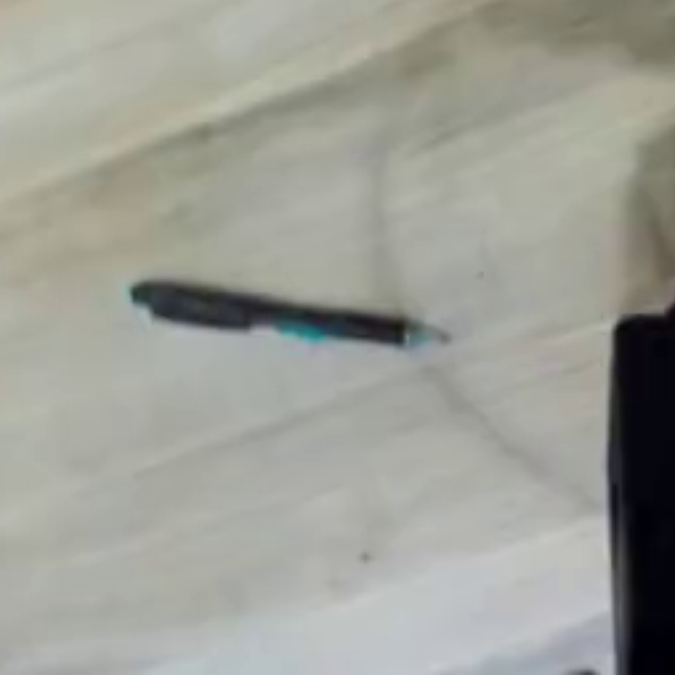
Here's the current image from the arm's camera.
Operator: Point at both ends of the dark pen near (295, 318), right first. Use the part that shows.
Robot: (447, 338) and (130, 296)
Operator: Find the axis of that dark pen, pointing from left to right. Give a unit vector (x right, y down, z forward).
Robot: x=0.95, y=0.15, z=-0.29
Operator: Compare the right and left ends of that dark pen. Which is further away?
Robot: the left end
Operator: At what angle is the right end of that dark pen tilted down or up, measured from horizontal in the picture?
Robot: down by 8 deg
